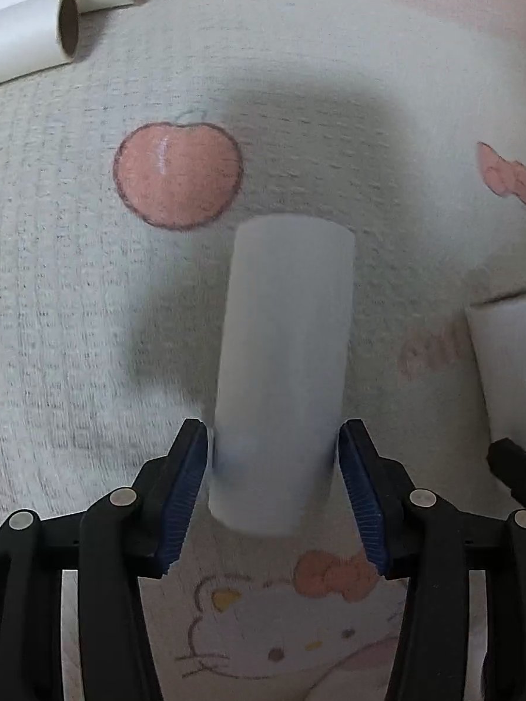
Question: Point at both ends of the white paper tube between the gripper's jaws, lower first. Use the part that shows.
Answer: (x=256, y=535) and (x=301, y=216)

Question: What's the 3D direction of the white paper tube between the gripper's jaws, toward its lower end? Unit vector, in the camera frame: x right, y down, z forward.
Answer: x=-0.14, y=0.99, z=0.01

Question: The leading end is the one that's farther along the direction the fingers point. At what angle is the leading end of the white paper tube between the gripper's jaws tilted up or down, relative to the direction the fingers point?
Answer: Up by 73 degrees.

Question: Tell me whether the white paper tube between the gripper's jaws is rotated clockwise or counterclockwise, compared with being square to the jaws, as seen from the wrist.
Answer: Clockwise.

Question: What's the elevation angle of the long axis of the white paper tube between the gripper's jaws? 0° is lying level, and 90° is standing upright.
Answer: 1 degree.

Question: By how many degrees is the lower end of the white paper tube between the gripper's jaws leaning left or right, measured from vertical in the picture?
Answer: Left by 8 degrees.

